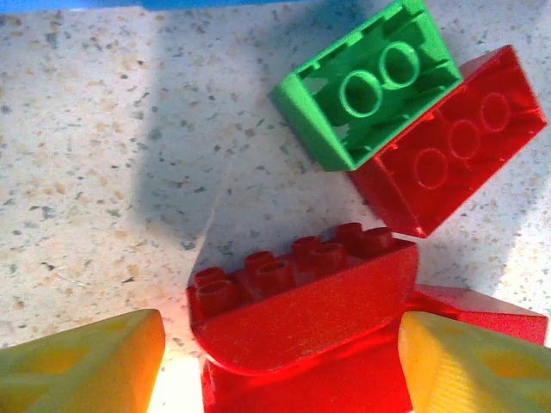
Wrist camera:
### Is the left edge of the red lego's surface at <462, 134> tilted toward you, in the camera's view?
yes

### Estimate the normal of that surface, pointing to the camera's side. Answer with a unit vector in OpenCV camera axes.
[0.27, 0.05, -0.96]

